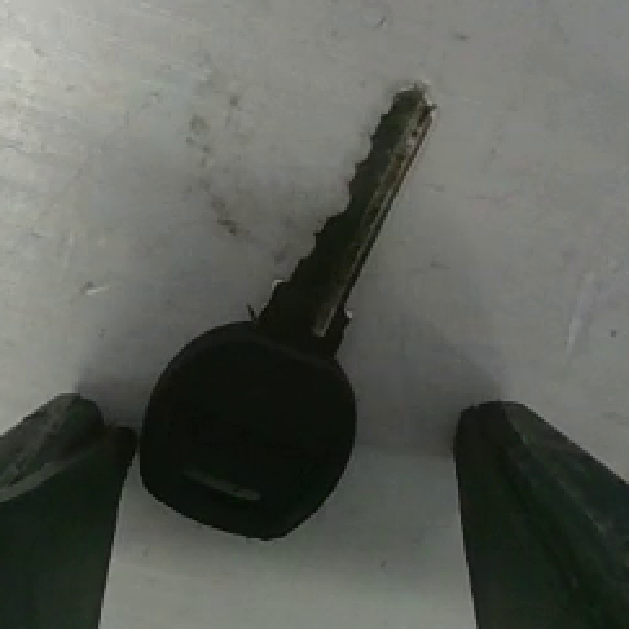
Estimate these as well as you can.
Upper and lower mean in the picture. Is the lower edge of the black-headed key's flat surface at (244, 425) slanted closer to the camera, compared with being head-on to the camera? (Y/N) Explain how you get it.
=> Normal (right, down, forward): [0.04, 0.14, -0.99]
Result: N
